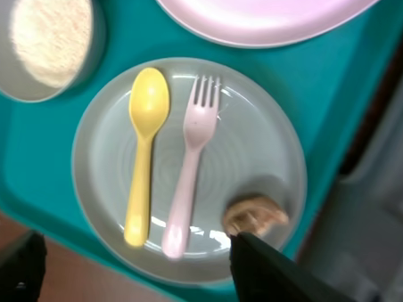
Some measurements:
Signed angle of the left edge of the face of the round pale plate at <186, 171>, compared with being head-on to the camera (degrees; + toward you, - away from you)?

-10

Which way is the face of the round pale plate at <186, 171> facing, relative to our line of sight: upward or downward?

downward

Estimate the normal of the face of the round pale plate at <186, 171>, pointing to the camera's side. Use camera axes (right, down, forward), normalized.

[-0.12, 0.20, -0.97]

